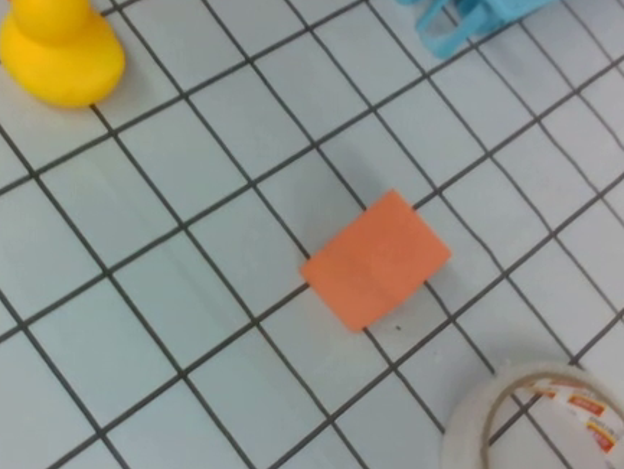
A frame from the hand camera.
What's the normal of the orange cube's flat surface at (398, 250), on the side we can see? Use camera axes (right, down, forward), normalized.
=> (0.43, -0.39, -0.82)
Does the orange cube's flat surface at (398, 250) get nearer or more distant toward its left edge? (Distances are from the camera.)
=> Nearer
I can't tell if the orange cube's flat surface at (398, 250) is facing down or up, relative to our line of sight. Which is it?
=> Up
